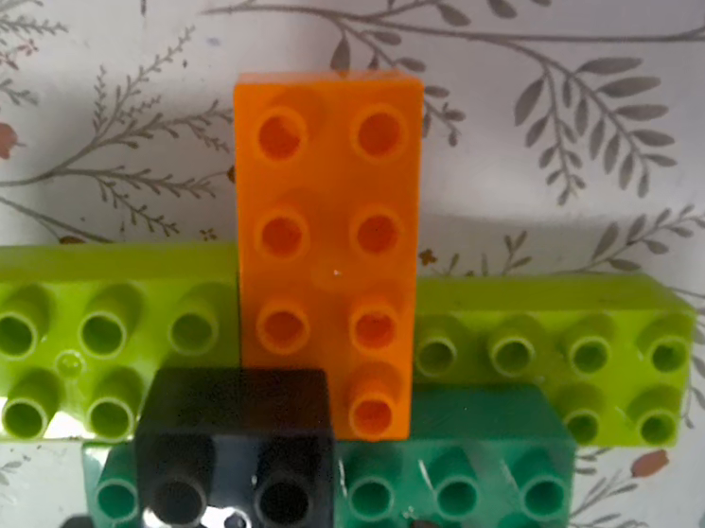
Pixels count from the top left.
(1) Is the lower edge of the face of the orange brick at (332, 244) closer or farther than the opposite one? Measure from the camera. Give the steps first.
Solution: Normal (right, down, forward): (0.14, 0.33, -0.93)
Result: farther
